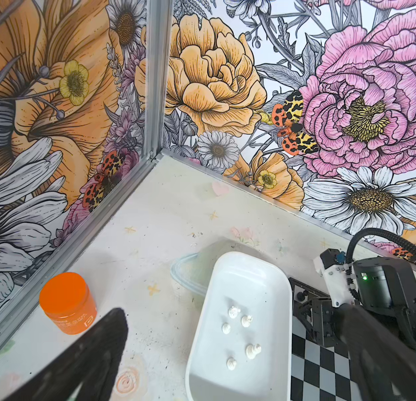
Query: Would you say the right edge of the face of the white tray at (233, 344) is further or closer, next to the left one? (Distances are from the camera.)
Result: further
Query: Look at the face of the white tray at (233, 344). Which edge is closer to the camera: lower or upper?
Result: lower
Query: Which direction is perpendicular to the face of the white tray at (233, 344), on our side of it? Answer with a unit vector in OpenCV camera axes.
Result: [0.20, -0.62, -0.76]
